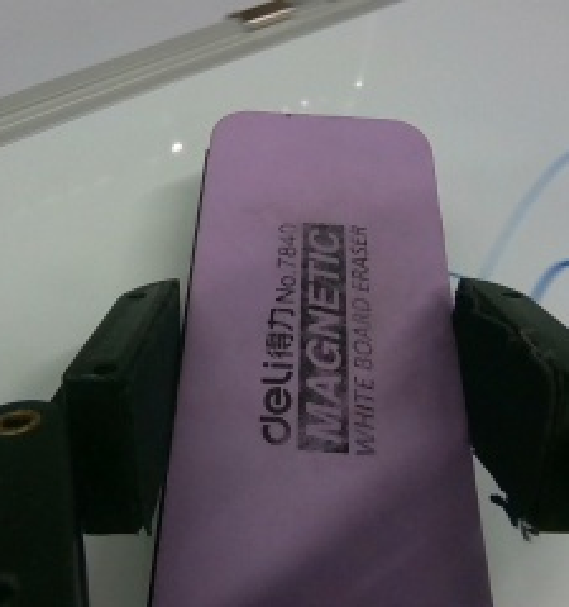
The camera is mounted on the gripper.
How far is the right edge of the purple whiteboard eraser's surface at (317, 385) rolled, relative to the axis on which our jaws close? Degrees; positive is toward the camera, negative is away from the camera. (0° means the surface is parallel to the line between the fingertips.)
-2

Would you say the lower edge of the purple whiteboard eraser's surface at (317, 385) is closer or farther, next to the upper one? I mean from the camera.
Closer.

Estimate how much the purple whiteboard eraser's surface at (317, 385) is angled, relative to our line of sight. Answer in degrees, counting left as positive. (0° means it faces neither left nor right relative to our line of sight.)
-8

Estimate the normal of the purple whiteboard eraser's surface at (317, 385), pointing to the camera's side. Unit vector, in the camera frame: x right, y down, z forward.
(0.07, -0.46, -0.88)

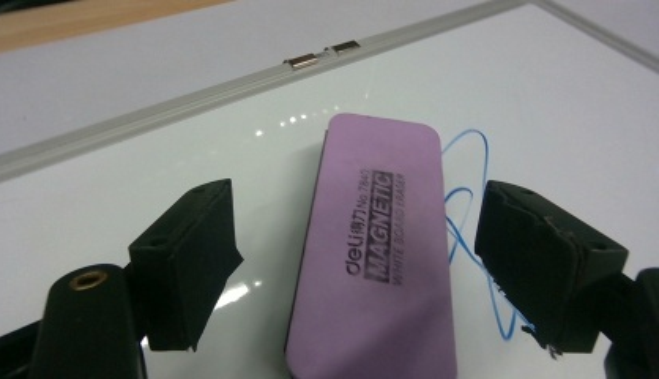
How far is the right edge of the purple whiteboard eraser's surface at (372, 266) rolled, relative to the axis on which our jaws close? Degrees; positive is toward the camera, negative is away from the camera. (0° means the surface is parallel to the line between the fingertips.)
-4

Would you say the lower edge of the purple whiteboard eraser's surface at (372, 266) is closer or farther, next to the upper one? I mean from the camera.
Closer.

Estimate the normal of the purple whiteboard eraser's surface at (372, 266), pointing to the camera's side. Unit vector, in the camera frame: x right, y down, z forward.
(0.08, -0.57, -0.82)

